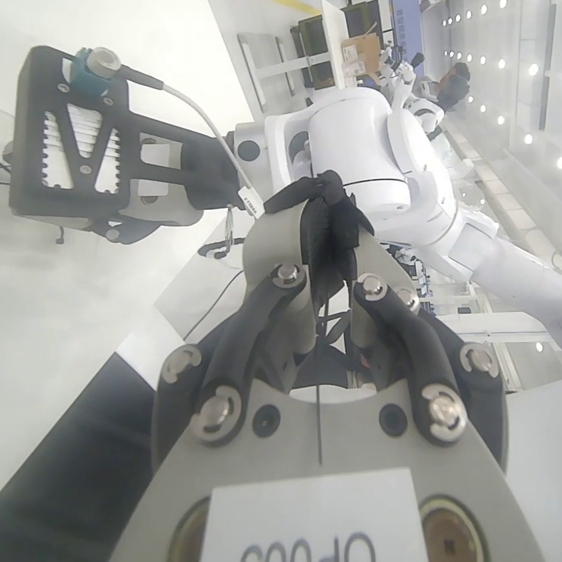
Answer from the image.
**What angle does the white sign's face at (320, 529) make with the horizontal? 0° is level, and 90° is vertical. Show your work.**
Normal (right, down, forward): (-0.14, -0.73, -0.67)
Up: (0.91, -0.04, -0.42)
Result: 79°

